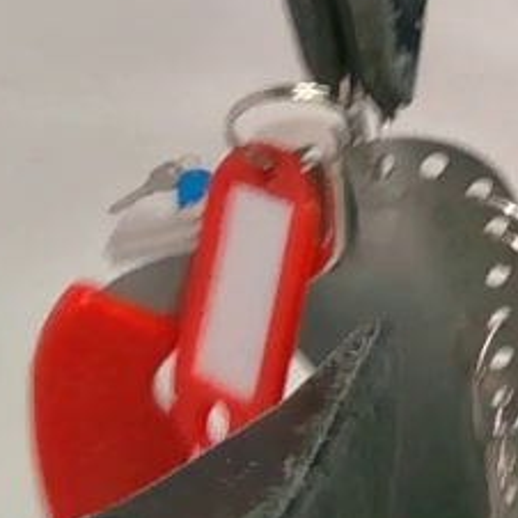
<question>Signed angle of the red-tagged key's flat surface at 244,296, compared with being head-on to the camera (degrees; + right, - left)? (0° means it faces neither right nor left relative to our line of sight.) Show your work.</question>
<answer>Normal (right, down, forward): [-0.58, 0.08, -0.81]
Result: -36</answer>
